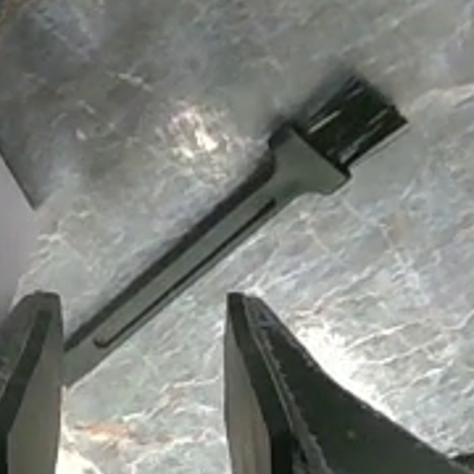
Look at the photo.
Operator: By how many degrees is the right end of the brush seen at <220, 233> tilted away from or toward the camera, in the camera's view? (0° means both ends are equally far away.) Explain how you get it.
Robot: Ends: right <384, 95>; left <57, 371>
Axis, left to right (right, down, forward): [0.68, -0.57, -0.46]
Result: 29° toward
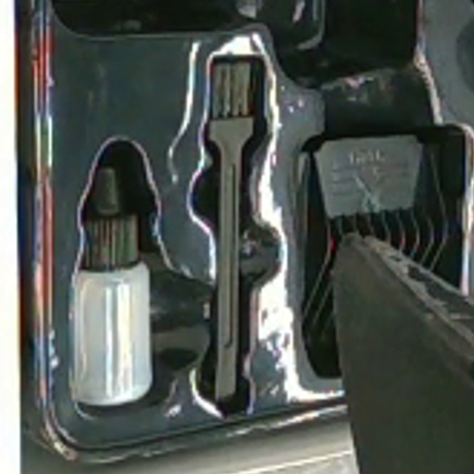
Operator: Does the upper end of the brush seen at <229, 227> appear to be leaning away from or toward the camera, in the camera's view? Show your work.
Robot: Ends: upper <232, 58>; lower <226, 401>
Axis, lower to upper (right, down, forward): [0.02, -0.97, -0.23]
Result: toward
